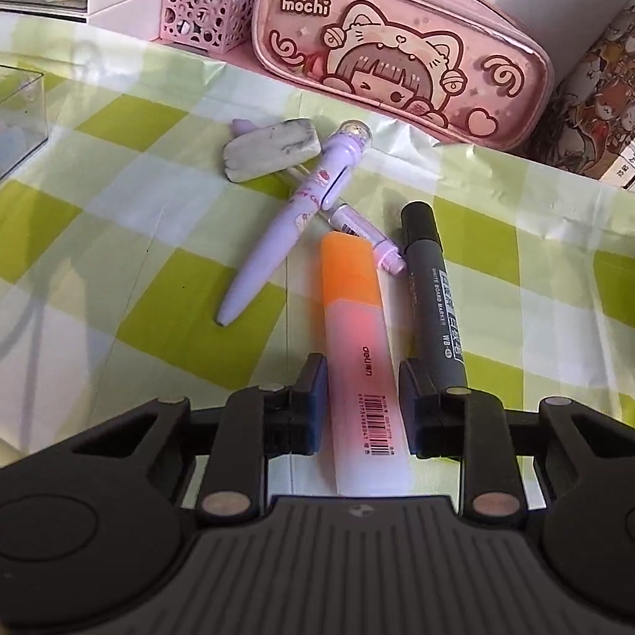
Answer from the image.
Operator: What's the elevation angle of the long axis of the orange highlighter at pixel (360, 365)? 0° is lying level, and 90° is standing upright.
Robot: 1°
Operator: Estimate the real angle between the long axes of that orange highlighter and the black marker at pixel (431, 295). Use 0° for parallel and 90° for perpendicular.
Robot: 4°
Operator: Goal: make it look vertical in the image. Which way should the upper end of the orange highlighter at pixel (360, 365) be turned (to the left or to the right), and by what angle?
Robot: turn it 6° to the right
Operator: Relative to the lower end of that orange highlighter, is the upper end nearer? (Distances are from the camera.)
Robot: no
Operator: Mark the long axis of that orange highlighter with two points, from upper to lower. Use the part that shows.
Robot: (345, 231) and (375, 498)
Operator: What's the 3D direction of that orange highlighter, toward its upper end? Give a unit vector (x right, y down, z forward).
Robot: (-0.04, -0.82, 0.57)
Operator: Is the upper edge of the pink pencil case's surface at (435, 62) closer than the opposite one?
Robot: yes
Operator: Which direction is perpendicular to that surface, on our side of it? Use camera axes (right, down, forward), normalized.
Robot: (-0.20, 0.73, -0.66)
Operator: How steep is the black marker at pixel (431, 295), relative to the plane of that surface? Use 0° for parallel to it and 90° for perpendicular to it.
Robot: 79°
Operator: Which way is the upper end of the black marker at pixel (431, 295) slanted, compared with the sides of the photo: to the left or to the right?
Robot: to the left
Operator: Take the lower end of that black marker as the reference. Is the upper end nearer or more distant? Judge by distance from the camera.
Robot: more distant
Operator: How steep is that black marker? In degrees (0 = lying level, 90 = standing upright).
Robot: 0°
